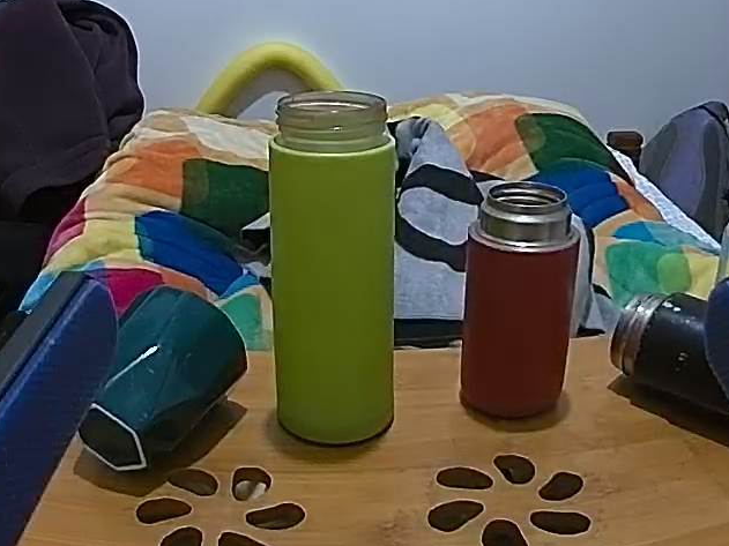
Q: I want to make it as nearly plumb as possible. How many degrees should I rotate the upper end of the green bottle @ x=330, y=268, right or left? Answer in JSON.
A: {"turn": "none", "degrees": 0}
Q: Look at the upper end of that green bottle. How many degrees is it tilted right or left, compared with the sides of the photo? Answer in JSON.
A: {"direction": "left", "degrees": 1}
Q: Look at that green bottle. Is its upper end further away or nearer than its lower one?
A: nearer
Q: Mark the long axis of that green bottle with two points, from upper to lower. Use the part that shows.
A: x=328, y=92 and x=336, y=443
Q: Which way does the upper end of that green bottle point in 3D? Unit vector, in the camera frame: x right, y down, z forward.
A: (0.00, -0.92, -0.39)
